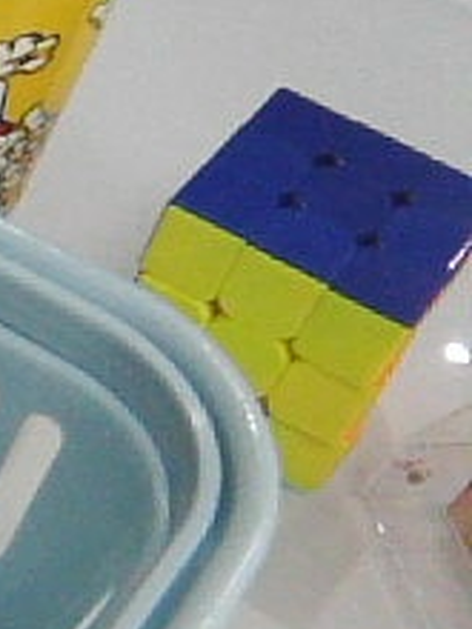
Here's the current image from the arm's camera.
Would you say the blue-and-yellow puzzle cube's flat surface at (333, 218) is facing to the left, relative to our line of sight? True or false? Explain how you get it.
Normal (right, down, forward): [0.37, -0.69, -0.62]
Result: false
